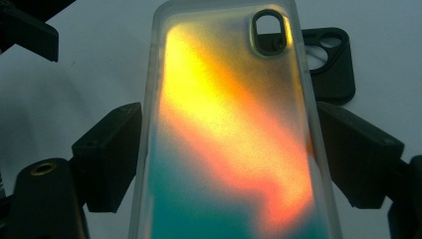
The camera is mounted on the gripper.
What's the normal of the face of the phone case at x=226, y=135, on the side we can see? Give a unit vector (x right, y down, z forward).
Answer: x=-0.07, y=-0.32, z=-0.94
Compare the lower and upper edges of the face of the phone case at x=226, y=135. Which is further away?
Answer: upper
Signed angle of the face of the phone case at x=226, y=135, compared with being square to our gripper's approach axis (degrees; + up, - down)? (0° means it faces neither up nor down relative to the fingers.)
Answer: 37
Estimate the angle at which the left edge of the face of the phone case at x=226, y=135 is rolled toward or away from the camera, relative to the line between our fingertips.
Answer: away by 5 degrees
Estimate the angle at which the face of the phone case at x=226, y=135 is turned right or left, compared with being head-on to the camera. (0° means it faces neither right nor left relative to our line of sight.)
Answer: 0 degrees
